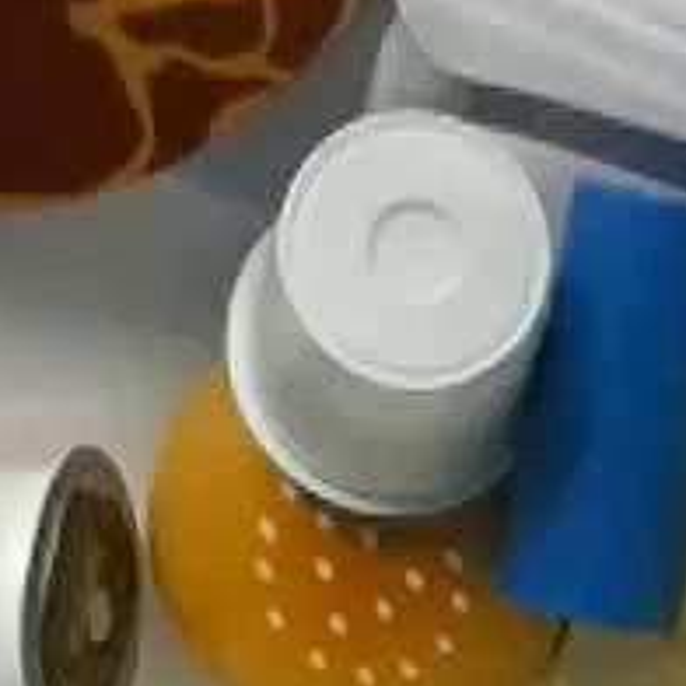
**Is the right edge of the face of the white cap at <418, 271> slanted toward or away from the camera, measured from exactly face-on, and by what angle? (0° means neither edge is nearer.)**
5 degrees away from the camera

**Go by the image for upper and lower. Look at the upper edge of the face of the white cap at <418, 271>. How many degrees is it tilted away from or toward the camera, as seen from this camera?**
19 degrees away from the camera

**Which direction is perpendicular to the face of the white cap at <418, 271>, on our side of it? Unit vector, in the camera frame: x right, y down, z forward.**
[0.05, -0.29, -0.95]

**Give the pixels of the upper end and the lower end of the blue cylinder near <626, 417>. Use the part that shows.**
<675, 198> and <580, 625>

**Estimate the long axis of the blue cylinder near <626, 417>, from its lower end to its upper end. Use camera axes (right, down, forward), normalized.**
[0.20, -0.98, -0.05]

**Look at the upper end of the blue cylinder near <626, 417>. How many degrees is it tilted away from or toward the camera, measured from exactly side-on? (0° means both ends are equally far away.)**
3 degrees toward the camera

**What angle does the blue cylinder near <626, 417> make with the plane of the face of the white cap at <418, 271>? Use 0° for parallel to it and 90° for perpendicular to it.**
20 degrees

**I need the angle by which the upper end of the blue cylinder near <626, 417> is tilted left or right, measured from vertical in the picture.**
12 degrees right

